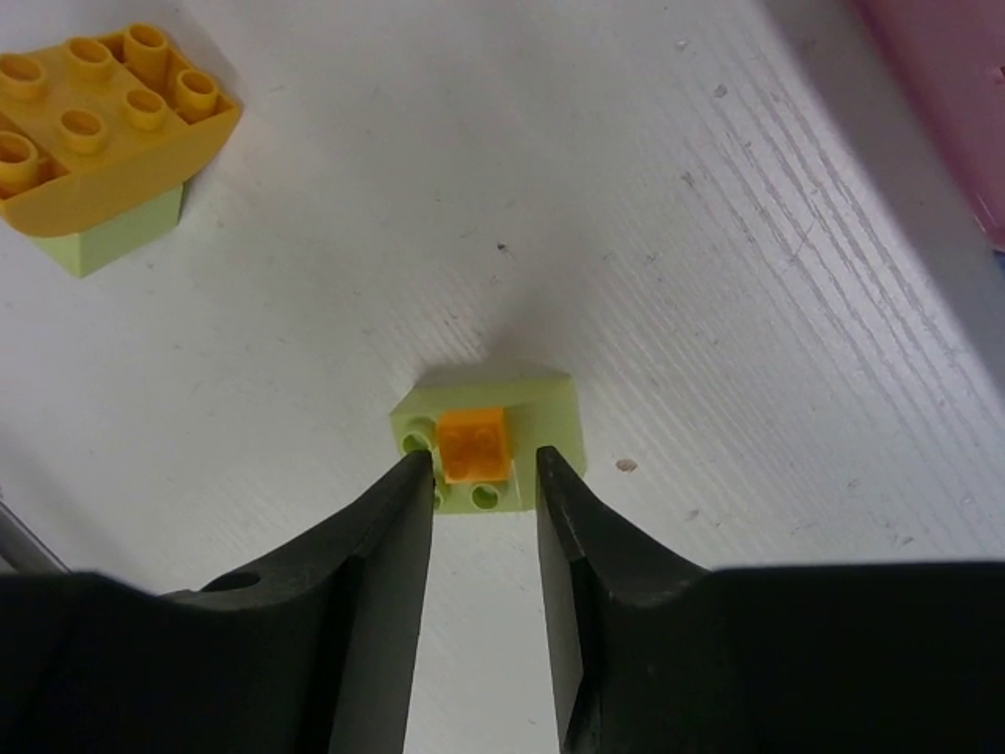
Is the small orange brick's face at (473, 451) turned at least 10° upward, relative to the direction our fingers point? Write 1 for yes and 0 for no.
1
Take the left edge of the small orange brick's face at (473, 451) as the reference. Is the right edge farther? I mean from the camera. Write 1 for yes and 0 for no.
0
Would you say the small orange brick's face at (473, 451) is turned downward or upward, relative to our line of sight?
Down
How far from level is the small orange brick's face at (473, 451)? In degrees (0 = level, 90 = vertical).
6°
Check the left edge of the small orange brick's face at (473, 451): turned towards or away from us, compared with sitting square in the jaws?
Away
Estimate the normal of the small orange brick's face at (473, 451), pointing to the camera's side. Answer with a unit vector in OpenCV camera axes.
x=-0.19, y=0.26, z=-0.95
